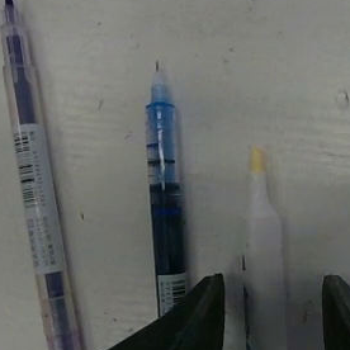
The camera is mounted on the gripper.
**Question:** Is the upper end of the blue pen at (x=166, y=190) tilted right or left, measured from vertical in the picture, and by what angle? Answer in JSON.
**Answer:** {"direction": "left", "degrees": 4}

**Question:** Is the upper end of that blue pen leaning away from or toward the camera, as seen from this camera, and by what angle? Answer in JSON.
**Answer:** {"direction": "away", "degrees": 2}

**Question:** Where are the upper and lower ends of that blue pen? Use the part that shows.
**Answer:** (x=158, y=62) and (x=174, y=315)

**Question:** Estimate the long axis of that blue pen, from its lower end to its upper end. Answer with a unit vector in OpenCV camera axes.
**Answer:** x=-0.06, y=-1.00, z=0.07

